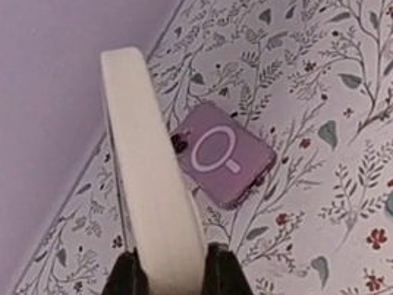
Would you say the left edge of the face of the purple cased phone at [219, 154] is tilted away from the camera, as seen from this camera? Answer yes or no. Yes.
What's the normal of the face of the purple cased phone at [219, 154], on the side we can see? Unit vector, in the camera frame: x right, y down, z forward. (-0.59, -0.52, -0.62)
